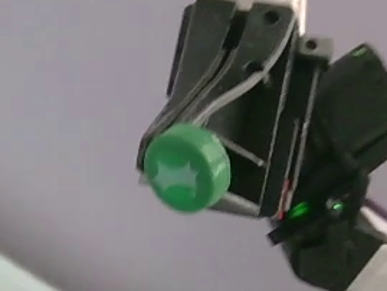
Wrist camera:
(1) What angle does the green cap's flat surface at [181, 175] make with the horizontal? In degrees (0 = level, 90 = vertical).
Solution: 82 degrees.
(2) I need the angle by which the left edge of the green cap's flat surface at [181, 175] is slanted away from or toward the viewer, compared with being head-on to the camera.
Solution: 25 degrees away.
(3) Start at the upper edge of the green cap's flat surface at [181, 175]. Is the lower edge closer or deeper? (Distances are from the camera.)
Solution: Deeper.
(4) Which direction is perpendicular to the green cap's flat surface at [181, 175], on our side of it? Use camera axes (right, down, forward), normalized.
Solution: [-0.40, 0.18, -0.90]
